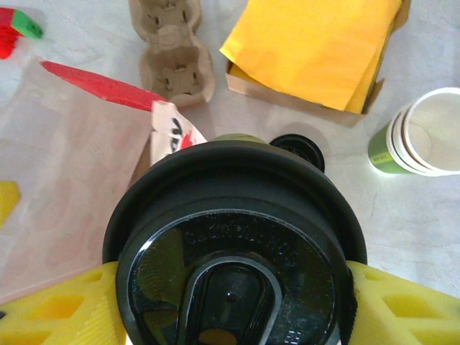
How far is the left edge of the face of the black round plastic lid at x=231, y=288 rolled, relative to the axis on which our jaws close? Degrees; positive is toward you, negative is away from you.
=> -1
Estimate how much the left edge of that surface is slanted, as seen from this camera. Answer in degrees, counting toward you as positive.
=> 0
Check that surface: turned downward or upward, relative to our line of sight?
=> down
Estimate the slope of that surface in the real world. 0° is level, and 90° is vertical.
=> 19°
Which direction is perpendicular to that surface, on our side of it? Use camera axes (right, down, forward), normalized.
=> x=-0.01, y=0.22, z=-0.98
